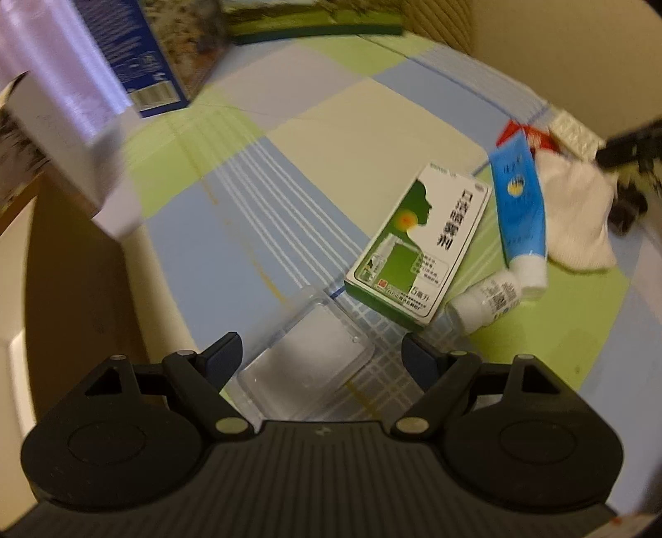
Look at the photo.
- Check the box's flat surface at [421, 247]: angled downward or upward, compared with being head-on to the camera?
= Up.
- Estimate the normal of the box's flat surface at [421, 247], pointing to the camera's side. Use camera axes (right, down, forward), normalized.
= (-0.10, -0.38, -0.92)
